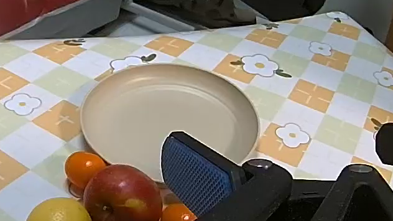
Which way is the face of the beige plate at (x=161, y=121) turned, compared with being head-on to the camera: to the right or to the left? to the right
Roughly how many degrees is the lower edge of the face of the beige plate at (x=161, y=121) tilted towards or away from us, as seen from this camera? 47° towards us
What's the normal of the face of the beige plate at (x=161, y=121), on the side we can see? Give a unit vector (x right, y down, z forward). x=0.15, y=-0.75, z=-0.65
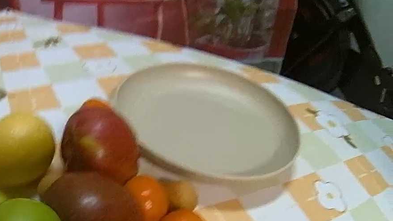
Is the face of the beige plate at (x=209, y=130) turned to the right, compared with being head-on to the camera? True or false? true
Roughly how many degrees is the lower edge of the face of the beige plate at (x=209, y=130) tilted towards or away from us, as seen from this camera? 53° towards us
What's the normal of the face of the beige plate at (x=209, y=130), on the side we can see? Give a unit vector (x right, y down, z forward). x=0.17, y=-0.82, z=-0.55
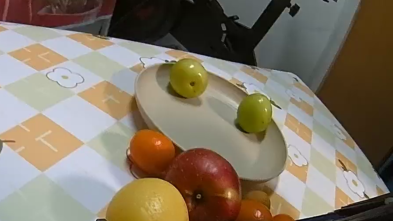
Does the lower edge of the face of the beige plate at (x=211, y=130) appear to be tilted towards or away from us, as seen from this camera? towards us
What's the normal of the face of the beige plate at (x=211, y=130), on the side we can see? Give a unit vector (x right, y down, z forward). x=0.42, y=-0.76, z=-0.49
